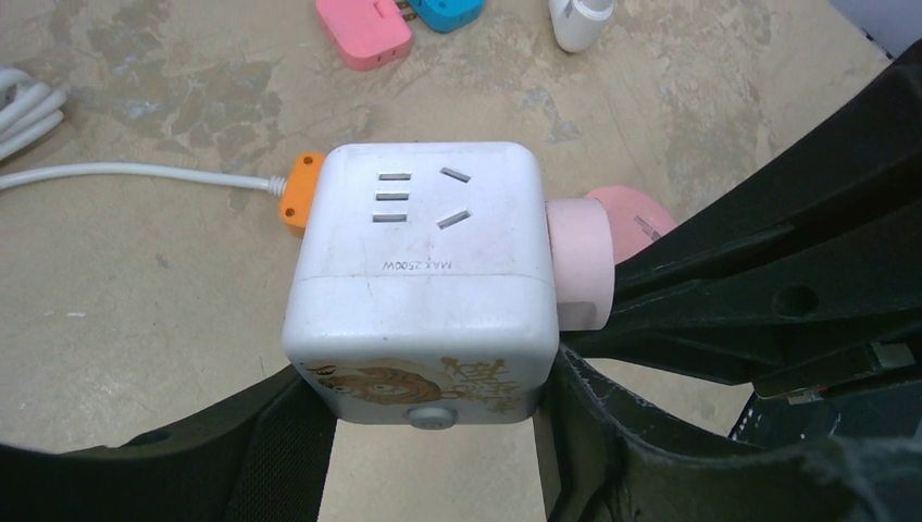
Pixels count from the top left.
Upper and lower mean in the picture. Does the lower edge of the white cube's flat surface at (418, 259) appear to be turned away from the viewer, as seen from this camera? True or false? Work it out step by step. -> Normal (right, down, forward): x=-0.01, y=-0.55, z=-0.84
Result: False
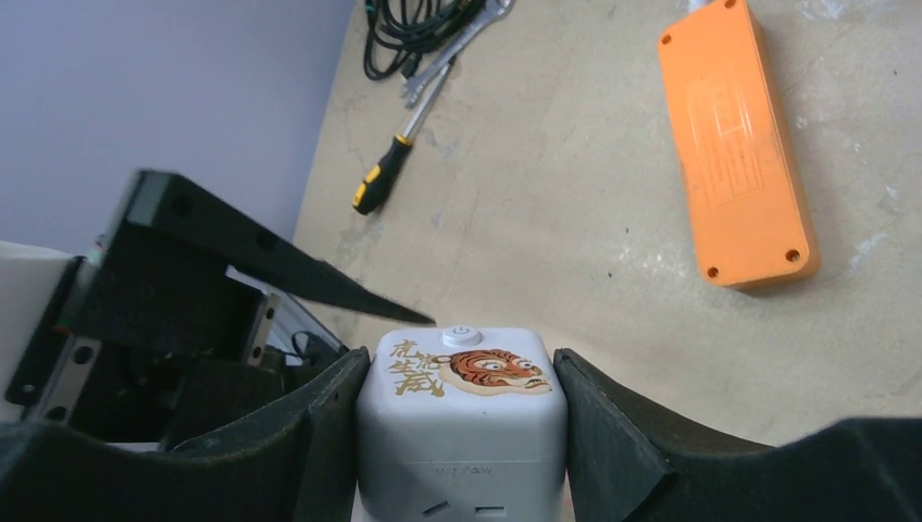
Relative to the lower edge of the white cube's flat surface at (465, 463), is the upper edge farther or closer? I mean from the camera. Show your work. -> Normal (right, down, forward): x=-0.02, y=0.19, z=-0.98
Result: Closer
